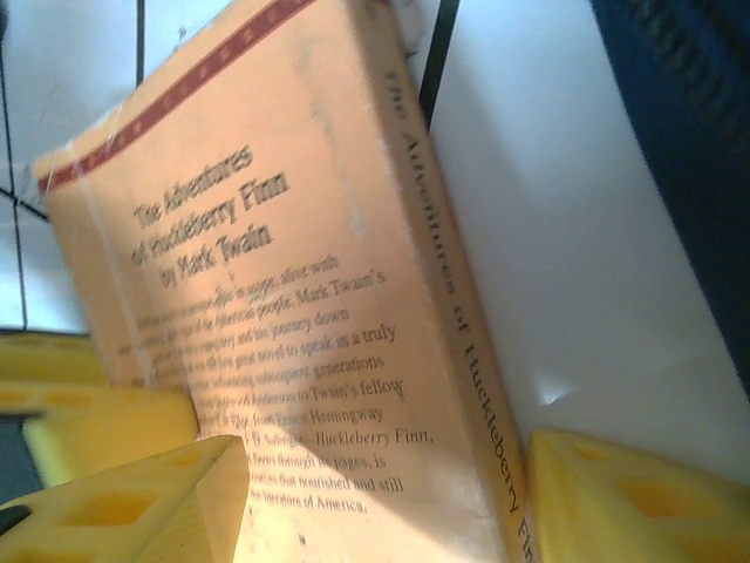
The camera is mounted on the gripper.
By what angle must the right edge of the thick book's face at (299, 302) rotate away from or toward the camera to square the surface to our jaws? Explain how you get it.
Normal (right, down, forward): [-0.52, 0.20, -0.83]
Line between the fingertips: [1.00, -0.02, -0.01]
Result: Turn it away from the camera by 31°

